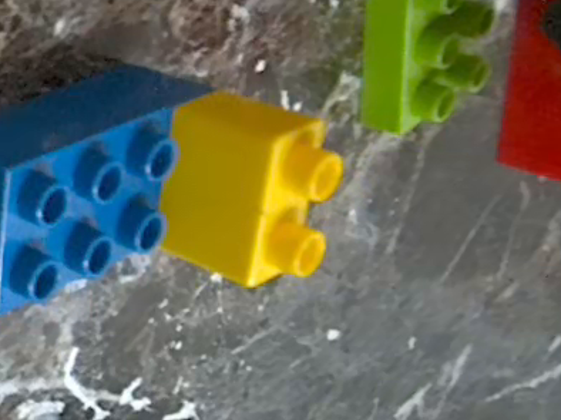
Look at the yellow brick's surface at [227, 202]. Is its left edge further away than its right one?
yes
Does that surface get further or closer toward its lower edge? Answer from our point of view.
further
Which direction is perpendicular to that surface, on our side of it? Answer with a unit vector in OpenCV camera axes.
x=-0.46, y=0.30, z=-0.84
